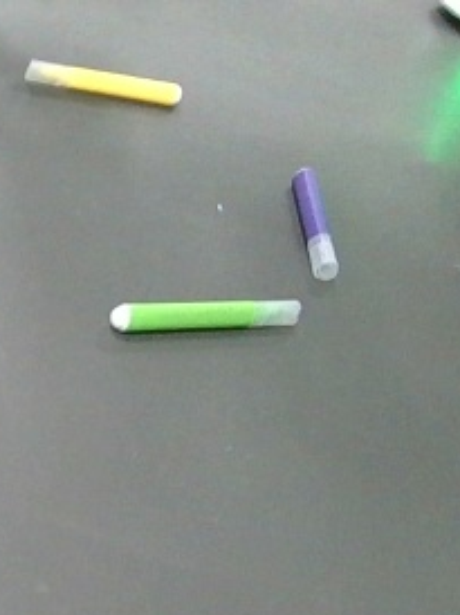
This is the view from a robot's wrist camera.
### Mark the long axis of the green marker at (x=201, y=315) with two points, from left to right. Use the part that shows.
(x=111, y=318) and (x=298, y=313)

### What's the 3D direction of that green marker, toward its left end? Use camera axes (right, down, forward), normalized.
x=-0.76, y=-0.02, z=-0.64

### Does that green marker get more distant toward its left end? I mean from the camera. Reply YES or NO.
NO

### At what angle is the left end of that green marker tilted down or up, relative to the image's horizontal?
down by 1 degree

